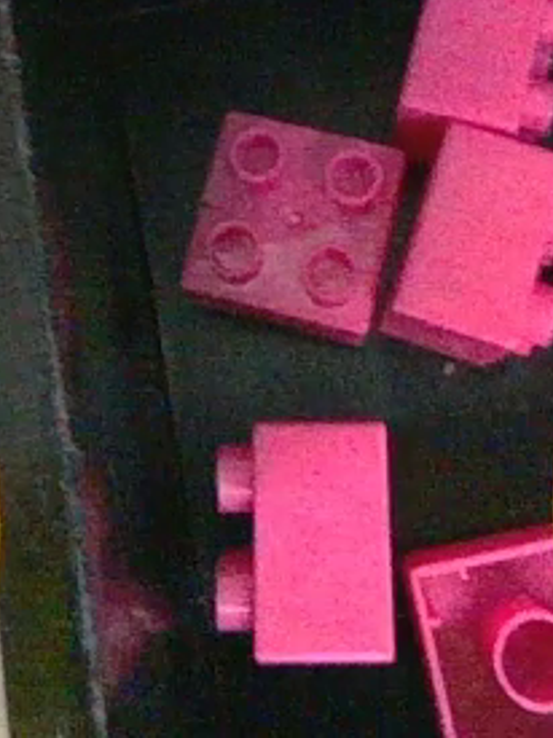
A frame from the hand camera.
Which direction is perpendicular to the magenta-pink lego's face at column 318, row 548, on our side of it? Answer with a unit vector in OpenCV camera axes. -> x=-0.06, y=-0.05, z=-1.00
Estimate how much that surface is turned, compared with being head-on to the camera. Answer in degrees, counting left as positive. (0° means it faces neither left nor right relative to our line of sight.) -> 1
